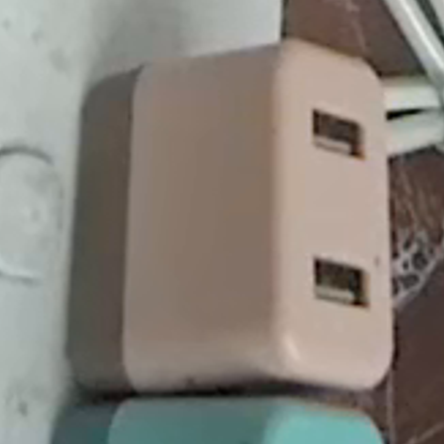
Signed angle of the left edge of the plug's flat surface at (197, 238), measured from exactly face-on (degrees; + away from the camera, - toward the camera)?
43
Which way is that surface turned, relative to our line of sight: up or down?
up
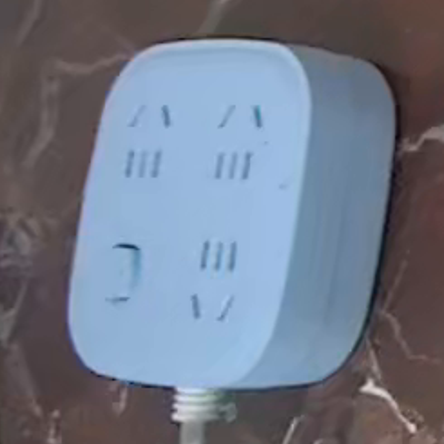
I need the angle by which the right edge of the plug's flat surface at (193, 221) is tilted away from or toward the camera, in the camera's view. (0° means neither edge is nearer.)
60 degrees toward the camera
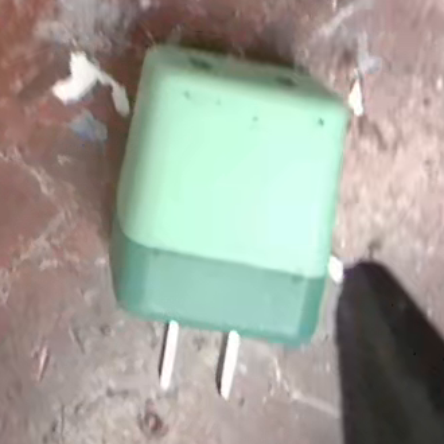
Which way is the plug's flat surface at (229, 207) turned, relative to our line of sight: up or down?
down
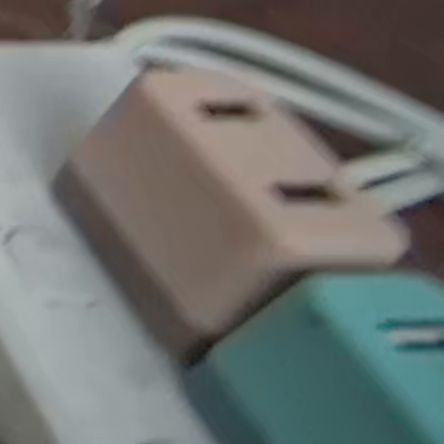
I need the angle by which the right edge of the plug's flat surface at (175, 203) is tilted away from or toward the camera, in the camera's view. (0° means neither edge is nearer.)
51 degrees toward the camera
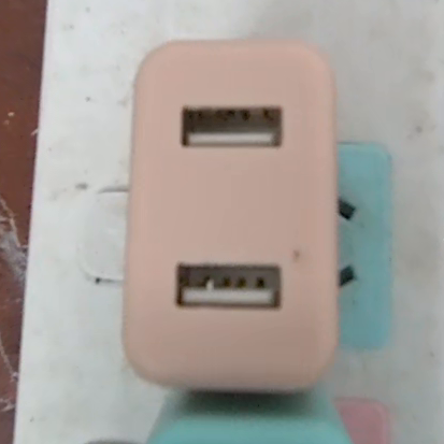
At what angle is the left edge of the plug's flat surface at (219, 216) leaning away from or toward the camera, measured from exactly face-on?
6 degrees away from the camera
